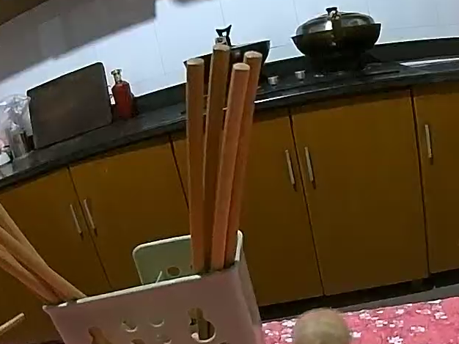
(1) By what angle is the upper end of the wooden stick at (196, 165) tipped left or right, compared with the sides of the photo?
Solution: 0 degrees
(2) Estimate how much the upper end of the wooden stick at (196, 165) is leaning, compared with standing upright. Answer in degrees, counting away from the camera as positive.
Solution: -24
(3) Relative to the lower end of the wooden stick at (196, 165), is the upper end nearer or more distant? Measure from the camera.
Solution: Nearer
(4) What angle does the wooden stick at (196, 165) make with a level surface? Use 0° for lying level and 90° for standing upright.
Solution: 64 degrees
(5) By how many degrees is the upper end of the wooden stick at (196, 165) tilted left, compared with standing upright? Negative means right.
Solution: -12
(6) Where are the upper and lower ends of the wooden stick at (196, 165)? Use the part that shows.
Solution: (198, 58) and (199, 273)
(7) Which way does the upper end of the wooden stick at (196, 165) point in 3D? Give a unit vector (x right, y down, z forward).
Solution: x=0.03, y=-0.82, z=-0.57
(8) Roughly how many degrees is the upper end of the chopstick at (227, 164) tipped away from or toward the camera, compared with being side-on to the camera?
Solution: Toward the camera by 38 degrees
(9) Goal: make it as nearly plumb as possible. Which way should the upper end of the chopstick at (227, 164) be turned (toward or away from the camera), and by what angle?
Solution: Turn it away from the camera by 26 degrees
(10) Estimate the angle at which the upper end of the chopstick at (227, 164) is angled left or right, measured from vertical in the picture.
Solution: Right by 8 degrees
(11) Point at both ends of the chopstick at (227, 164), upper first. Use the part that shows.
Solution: (243, 62) and (215, 267)
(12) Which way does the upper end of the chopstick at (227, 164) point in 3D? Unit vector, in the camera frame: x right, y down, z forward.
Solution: x=0.10, y=-0.80, z=-0.60
